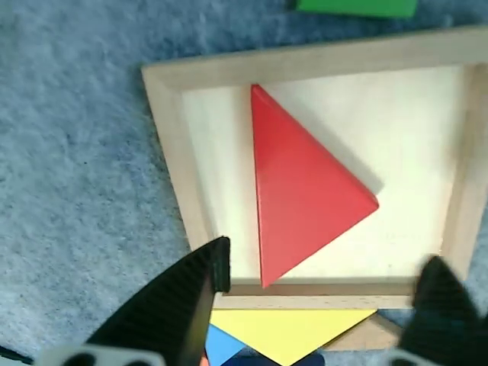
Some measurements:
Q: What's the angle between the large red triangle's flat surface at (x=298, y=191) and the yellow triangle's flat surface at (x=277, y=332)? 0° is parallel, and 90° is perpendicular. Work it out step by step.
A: Normal (right, down, forward): x=-0.12, y=0.49, z=-0.86
Other normal: x=-0.11, y=0.49, z=-0.86
Result: 0°
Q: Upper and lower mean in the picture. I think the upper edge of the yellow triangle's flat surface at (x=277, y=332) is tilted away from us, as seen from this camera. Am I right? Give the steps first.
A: Normal (right, down, forward): x=-0.11, y=0.49, z=-0.86
Result: no
